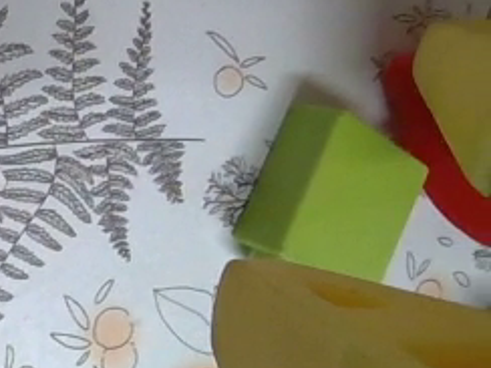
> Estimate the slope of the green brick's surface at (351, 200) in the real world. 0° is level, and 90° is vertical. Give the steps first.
Normal (right, down, forward): x=0.65, y=0.16, z=-0.75
Up: x=0.66, y=0.16, z=-0.74
Result: 1 degree.
